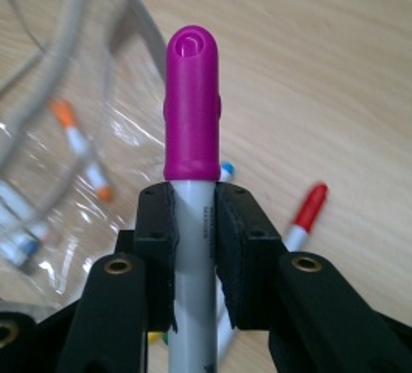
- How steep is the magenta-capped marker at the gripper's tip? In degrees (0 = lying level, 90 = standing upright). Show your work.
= Ends: lower (193,179); upper (191,26)
Axis, upper to lower (right, down, forward): (0.01, 1.00, -0.01)
Up: (-0.03, -0.36, -0.93)
Result: 20 degrees
